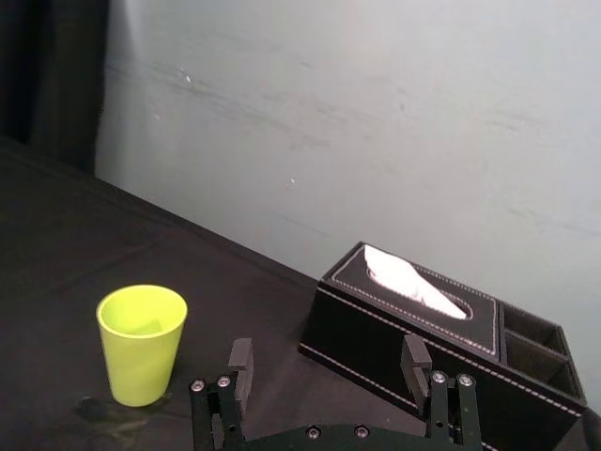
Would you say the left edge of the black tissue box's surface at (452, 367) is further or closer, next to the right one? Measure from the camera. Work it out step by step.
Normal (right, down, forward): [-0.45, 0.28, -0.85]
Result: Further

